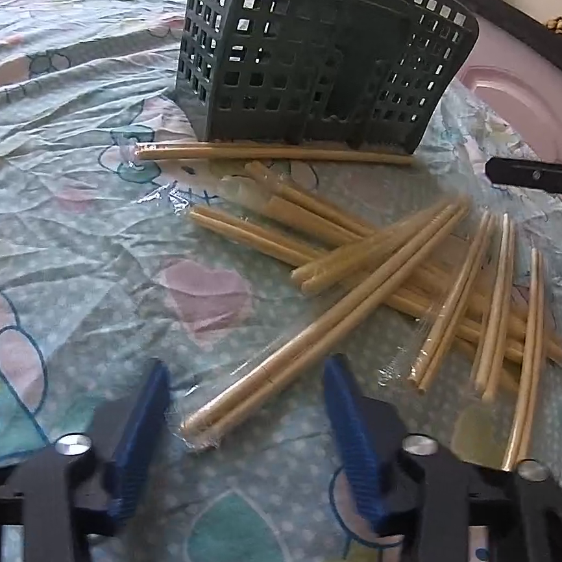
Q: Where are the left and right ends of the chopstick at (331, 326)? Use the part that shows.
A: (186, 439) and (467, 202)
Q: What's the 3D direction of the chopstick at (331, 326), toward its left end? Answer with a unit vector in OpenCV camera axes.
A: (-0.68, 0.44, -0.59)
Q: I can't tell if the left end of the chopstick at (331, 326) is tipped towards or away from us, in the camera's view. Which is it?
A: Towards us.
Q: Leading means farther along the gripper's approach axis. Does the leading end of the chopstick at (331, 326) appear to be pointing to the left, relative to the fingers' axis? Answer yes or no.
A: No.
